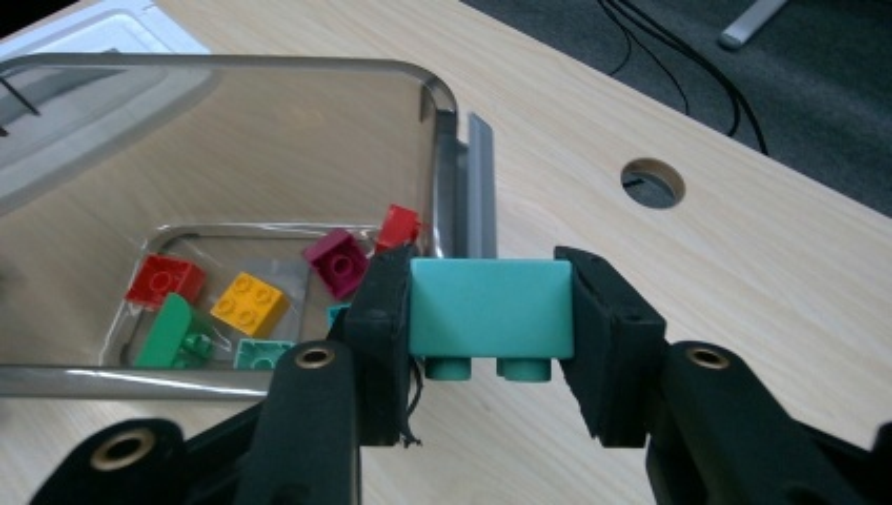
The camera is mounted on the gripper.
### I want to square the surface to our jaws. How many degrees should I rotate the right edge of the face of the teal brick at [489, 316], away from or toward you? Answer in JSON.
{"turn": "away", "degrees": 3}

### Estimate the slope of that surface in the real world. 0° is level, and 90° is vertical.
17°

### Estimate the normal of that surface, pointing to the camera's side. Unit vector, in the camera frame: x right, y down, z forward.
x=-0.04, y=-0.21, z=-0.98

